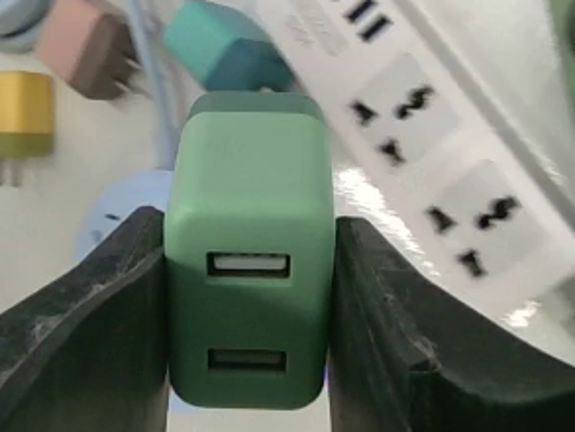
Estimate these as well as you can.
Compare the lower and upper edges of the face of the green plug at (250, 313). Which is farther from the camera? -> the lower edge
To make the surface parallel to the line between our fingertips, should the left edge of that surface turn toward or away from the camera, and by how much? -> turn it 2 deg toward the camera
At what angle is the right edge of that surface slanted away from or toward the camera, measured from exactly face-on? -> 4 deg toward the camera
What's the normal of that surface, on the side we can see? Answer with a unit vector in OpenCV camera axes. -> [-0.01, 0.51, -0.86]
